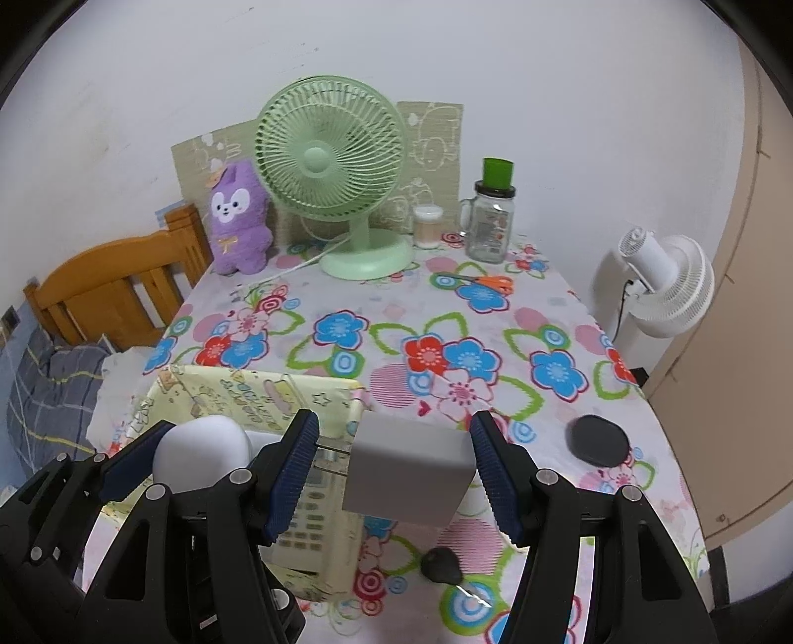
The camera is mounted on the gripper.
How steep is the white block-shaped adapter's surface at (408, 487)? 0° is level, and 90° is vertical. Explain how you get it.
Normal (right, down, forward): (-0.10, 0.28, -0.96)
Up: (-0.02, -0.76, -0.65)
Result: 66°

